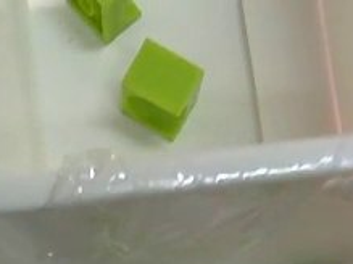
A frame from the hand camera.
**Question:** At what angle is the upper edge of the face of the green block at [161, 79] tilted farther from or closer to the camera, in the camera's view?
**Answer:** farther by 16 deg

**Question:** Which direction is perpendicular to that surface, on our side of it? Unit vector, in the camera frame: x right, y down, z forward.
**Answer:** x=0.02, y=-0.20, z=-0.98

